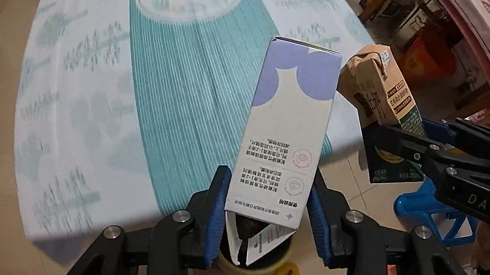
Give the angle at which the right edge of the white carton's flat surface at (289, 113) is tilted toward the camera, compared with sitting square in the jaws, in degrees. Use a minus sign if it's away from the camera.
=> 4
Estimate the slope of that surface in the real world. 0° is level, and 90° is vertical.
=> 20°
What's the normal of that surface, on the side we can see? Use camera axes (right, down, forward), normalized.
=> x=-0.13, y=-0.01, z=-0.99
